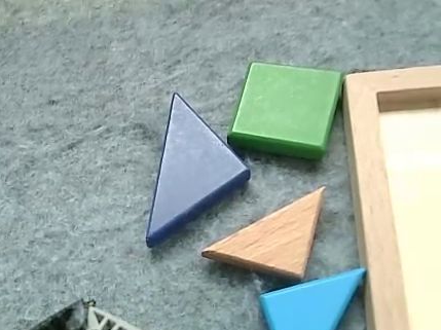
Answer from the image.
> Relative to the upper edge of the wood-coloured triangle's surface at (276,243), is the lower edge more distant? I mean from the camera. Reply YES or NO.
NO
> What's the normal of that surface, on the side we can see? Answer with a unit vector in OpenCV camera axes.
(-0.04, -0.48, -0.87)
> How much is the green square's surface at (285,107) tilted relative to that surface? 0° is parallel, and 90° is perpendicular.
0°.
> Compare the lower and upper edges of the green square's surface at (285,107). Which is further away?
Upper.
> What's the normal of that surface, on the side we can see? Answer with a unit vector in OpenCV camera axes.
(-0.04, -0.48, -0.88)
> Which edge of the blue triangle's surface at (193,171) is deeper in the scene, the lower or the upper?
Upper.
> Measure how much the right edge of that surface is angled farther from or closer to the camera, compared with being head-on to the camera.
5° closer.
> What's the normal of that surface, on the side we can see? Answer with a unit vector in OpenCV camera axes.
(-0.03, -0.48, -0.87)
